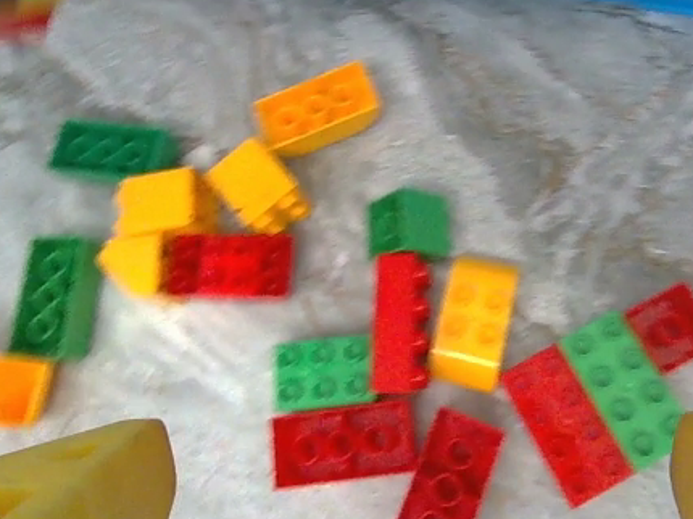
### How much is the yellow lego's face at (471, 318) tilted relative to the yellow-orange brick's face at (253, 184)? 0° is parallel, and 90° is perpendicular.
3°

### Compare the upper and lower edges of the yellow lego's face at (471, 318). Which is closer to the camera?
lower

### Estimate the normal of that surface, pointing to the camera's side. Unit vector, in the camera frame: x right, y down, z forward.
(-0.20, -0.27, -0.94)

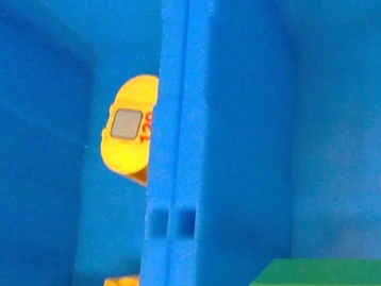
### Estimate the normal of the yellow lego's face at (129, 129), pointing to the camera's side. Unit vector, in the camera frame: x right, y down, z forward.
(-0.47, -0.37, -0.80)

